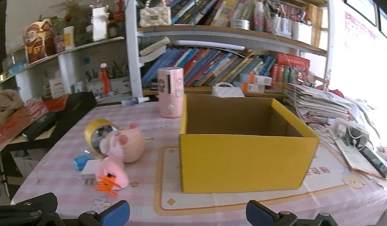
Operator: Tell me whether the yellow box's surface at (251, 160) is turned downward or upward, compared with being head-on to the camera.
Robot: Down.
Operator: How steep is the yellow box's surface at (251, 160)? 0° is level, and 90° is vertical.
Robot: 90 degrees.
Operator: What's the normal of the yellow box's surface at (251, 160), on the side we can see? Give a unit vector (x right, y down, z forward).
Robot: [0.03, 0.37, -0.93]
